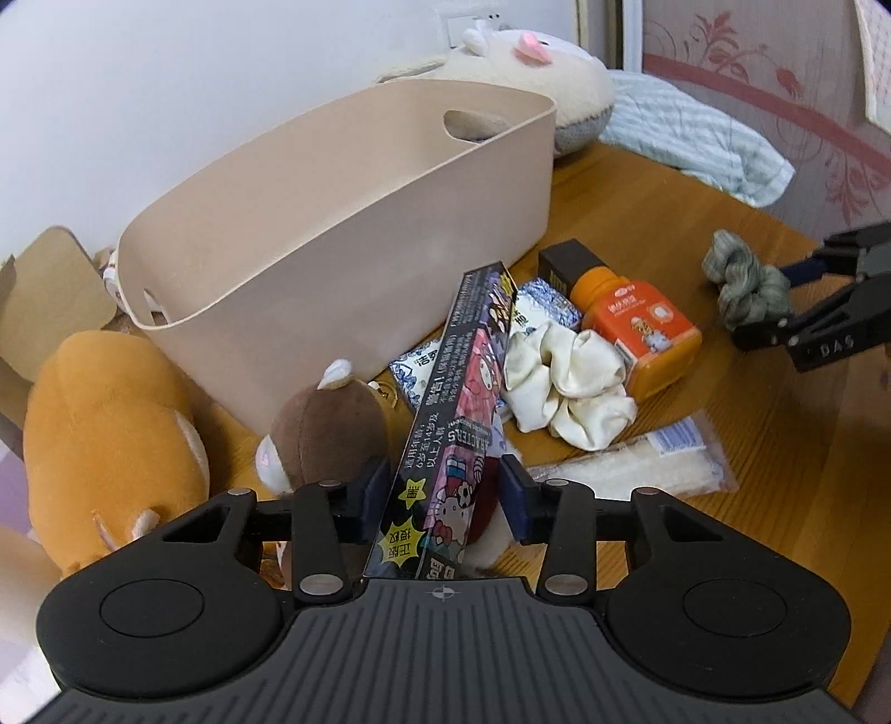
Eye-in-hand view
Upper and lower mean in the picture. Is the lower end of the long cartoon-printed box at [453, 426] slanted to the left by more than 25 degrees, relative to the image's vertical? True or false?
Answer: false
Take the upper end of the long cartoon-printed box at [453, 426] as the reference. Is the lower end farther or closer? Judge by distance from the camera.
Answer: closer
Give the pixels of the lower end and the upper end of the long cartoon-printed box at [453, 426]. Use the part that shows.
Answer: [411, 590] and [493, 260]
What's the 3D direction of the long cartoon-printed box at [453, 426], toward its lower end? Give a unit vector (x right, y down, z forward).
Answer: x=-0.21, y=0.72, z=-0.66
